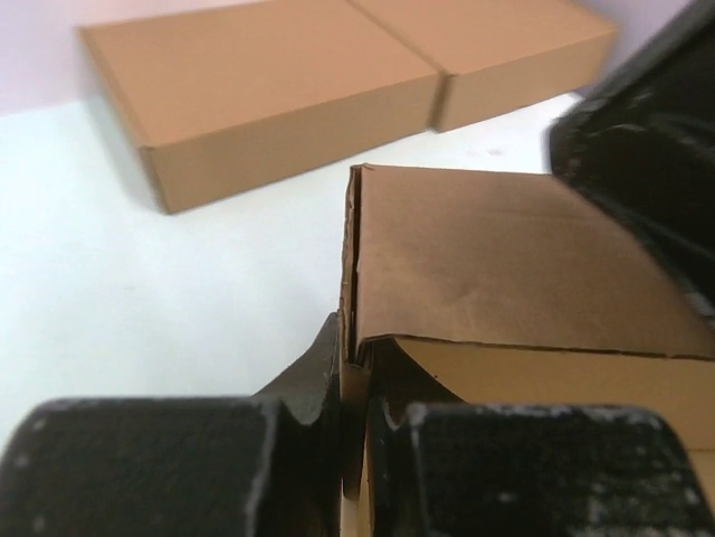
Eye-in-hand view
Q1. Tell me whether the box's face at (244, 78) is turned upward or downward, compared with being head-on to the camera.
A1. up

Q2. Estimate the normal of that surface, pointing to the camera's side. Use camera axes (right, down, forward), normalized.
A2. (0.10, -0.61, -0.79)

